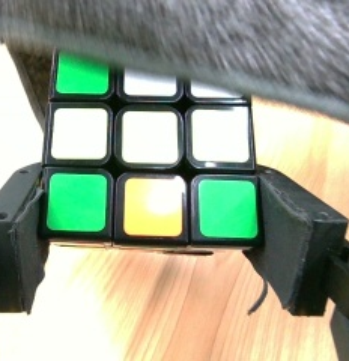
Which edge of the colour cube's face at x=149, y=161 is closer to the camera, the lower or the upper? the lower edge
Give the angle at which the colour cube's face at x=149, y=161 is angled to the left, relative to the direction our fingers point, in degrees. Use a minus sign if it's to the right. 3
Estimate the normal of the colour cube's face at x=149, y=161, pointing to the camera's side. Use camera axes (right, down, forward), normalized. [0.14, -0.22, -0.97]
